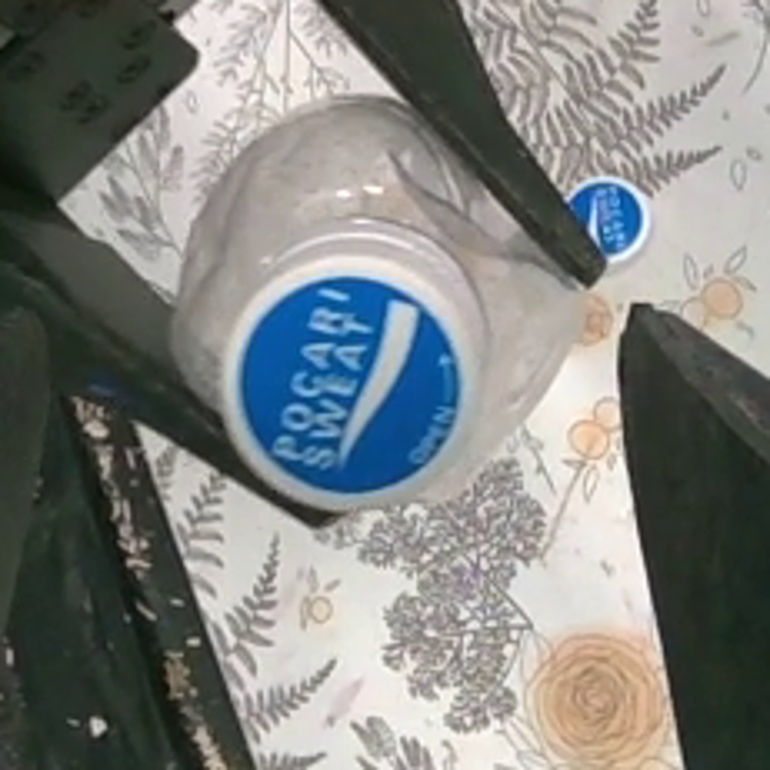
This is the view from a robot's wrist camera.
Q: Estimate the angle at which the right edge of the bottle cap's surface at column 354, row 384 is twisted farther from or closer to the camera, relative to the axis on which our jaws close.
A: 5° closer.
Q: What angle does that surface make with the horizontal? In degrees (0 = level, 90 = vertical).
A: 20°.
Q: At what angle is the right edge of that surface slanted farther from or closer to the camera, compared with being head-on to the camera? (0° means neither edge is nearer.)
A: 5° closer.
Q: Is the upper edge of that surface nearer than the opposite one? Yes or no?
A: Yes.
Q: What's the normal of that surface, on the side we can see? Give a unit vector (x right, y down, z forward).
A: x=-0.07, y=0.19, z=-0.98
